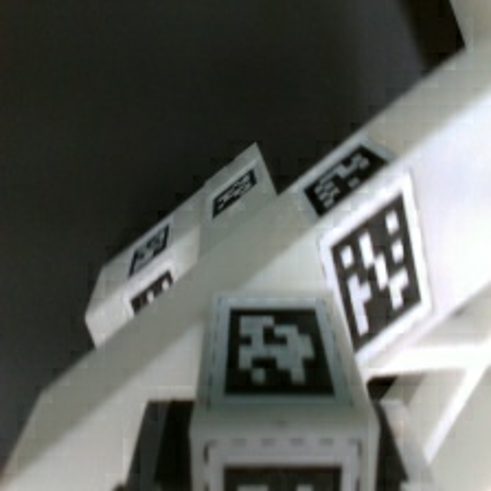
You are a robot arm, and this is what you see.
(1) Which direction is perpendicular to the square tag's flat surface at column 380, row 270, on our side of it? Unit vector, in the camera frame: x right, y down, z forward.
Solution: (0.07, 0.27, -0.96)
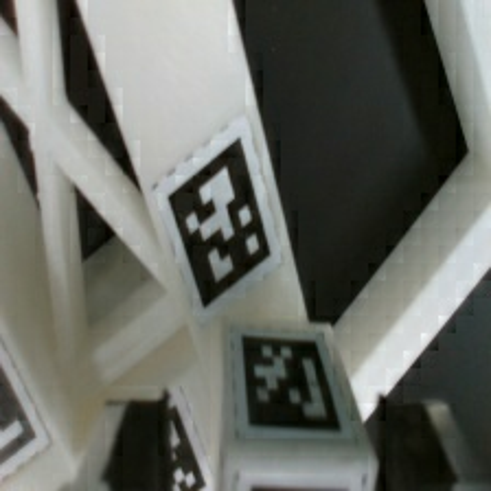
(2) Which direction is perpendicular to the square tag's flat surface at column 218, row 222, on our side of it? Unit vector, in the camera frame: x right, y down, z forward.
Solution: (0.11, 0.41, -0.91)
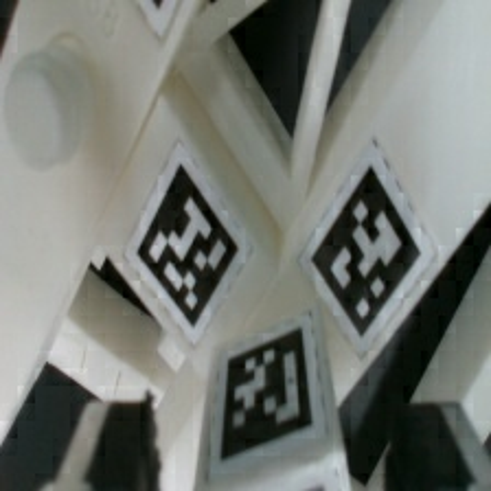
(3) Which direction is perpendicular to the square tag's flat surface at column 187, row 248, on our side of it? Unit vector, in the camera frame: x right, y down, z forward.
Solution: (-0.05, 0.43, -0.90)
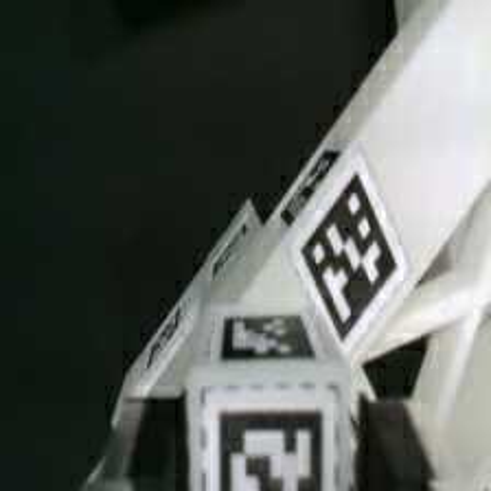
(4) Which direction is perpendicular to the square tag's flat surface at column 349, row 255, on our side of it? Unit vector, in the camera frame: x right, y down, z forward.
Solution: (0.02, 0.15, -0.99)
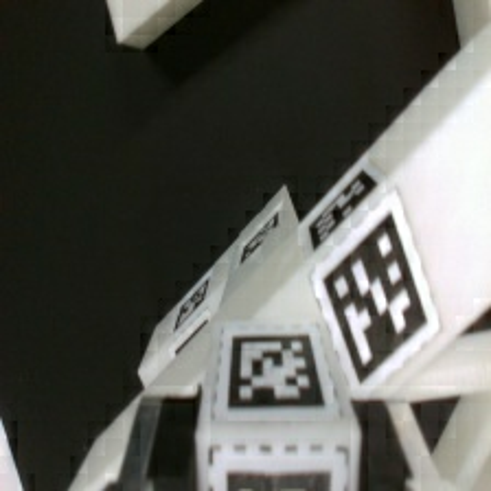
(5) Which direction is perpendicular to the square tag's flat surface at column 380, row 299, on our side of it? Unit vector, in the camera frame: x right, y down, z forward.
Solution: (-0.07, 0.22, -0.97)
